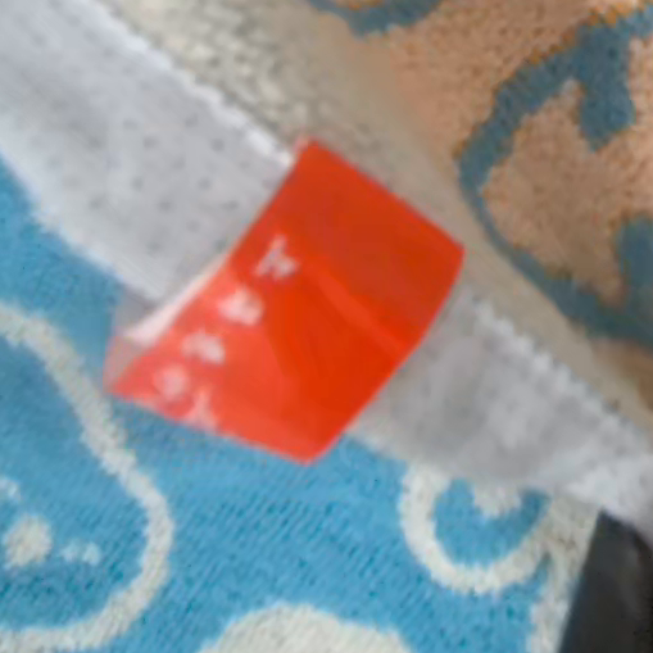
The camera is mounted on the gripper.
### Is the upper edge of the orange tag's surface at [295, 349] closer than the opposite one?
Yes

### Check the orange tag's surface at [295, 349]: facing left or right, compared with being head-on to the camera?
Left

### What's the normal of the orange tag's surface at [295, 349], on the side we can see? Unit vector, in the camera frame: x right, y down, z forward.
[-0.34, 0.54, -0.77]

